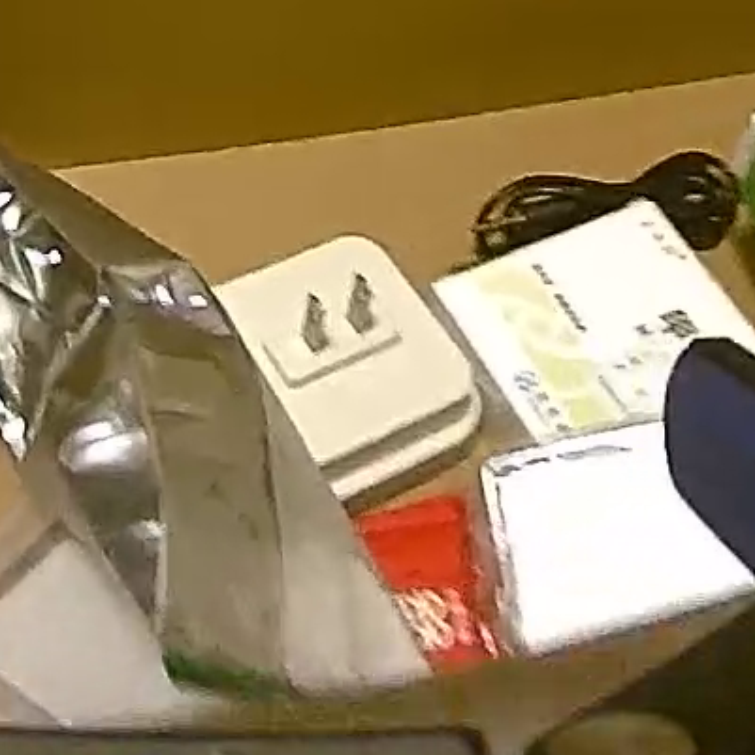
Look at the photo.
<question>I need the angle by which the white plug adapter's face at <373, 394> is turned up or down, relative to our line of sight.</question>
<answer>Up by 30 degrees.</answer>
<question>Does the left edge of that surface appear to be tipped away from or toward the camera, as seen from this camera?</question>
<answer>Toward.</answer>
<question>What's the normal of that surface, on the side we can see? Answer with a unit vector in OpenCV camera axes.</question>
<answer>[0.22, -0.49, -0.84]</answer>
